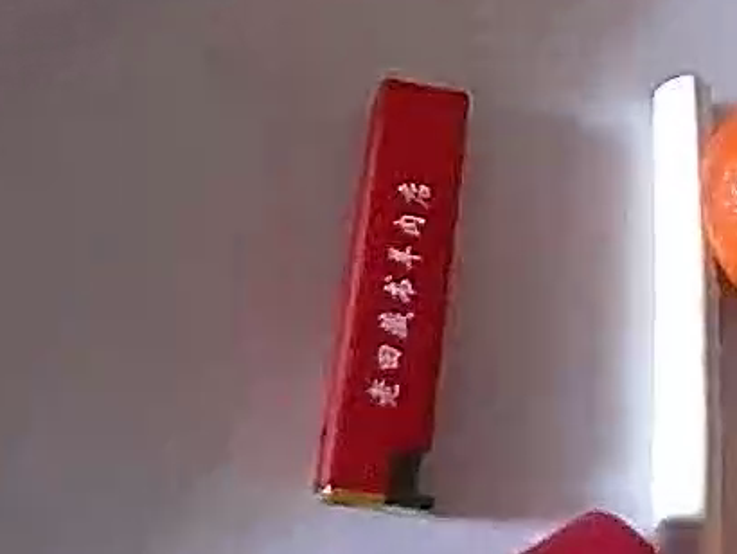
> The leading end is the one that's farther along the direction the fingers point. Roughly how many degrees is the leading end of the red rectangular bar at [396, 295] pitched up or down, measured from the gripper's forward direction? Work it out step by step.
Ends: upper [430, 83]; lower [361, 505]
Axis, lower to upper (right, down, forward): x=0.16, y=-0.93, z=0.32
Fingers: x=0.01, y=-0.62, z=0.78
Result: 32 degrees up
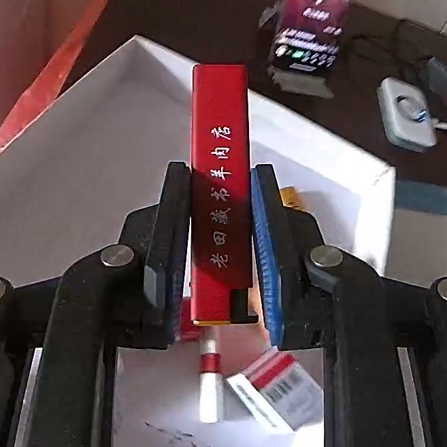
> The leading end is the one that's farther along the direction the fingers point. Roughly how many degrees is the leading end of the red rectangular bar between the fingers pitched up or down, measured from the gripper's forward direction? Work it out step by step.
Ends: upper [218, 65]; lower [223, 325]
Axis, lower to upper (right, down, forward): x=-0.02, y=-0.98, z=0.17
Fingers: x=-0.02, y=-0.57, z=0.82
Result: 45 degrees up
